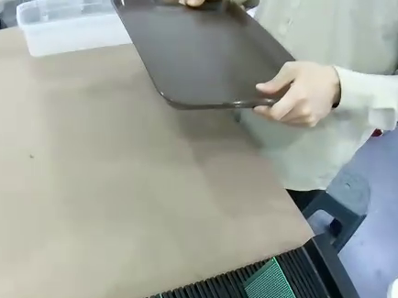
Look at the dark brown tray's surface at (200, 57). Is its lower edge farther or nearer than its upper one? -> nearer
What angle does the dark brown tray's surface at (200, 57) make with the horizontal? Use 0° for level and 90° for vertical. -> 2°
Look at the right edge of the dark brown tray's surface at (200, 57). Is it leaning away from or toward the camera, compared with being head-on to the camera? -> away from the camera
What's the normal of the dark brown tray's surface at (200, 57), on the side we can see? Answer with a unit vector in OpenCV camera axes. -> (0.21, -0.68, -0.70)
